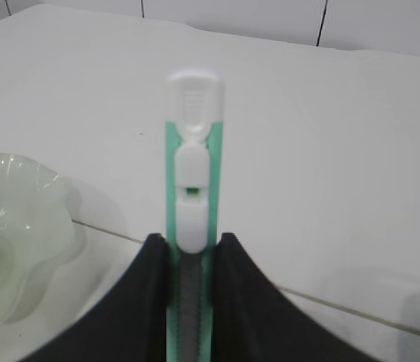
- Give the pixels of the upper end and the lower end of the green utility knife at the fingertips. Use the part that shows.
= [194, 70] and [190, 361]
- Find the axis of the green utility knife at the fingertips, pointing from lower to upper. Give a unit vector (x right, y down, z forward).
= x=0.03, y=-0.95, z=-0.32
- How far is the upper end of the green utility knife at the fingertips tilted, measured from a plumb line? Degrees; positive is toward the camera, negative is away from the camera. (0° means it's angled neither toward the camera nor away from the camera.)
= -23
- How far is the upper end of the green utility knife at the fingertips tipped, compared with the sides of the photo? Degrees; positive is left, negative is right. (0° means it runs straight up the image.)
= -1
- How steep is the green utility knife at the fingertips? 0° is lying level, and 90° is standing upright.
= 67°
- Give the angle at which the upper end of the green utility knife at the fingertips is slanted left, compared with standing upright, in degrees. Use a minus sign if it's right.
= -1
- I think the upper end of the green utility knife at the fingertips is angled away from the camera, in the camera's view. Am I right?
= no
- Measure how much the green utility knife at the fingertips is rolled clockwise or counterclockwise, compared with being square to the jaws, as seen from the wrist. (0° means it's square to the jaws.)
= 0°
